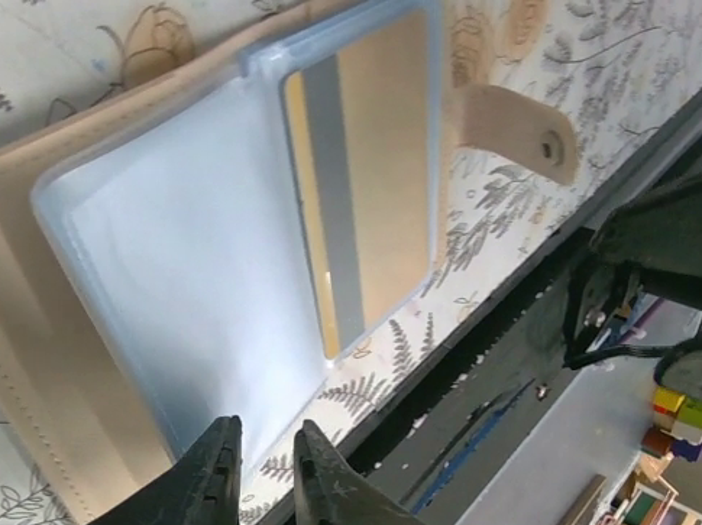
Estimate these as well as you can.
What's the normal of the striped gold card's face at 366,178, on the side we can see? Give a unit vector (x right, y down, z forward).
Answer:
[0.79, 0.28, -0.55]
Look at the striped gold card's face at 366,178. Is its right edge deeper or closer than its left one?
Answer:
deeper
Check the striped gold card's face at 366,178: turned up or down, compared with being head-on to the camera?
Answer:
down
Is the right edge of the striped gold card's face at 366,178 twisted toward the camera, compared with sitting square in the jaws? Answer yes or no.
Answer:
no
